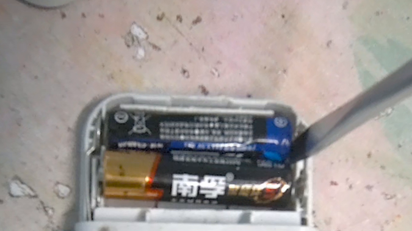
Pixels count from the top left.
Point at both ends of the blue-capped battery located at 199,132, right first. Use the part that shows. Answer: 294,134 and 104,130
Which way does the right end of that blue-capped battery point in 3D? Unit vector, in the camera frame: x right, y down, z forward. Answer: (1.00, 0.02, 0.09)
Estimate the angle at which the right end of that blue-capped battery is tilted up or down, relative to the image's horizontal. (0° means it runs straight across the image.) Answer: down by 1°
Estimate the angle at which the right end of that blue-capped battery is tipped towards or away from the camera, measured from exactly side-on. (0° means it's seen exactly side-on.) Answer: away from the camera by 4°
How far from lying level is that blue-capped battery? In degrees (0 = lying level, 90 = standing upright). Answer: 8°
